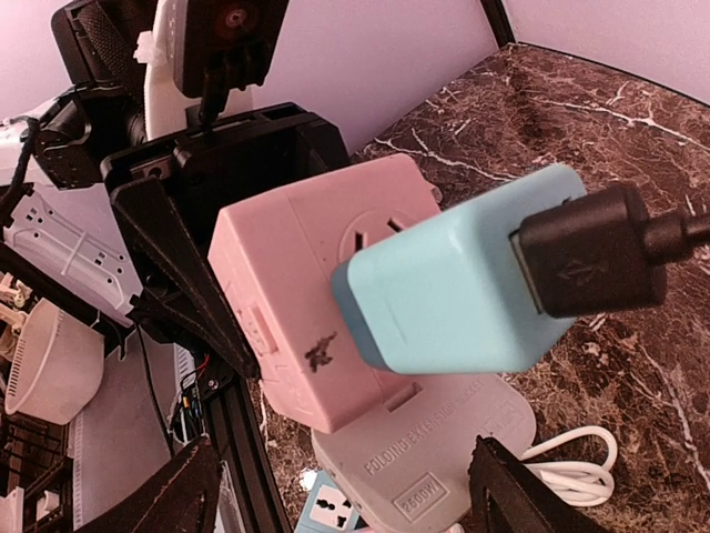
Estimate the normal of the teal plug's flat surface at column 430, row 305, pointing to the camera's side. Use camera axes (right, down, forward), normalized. x=-0.75, y=0.37, z=-0.54
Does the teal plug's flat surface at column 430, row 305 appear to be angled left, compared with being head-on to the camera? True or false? true
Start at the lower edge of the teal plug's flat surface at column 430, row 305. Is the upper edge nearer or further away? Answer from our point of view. nearer
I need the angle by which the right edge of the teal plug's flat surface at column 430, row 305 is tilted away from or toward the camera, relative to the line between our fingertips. 50° toward
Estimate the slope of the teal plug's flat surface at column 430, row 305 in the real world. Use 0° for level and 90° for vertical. 58°
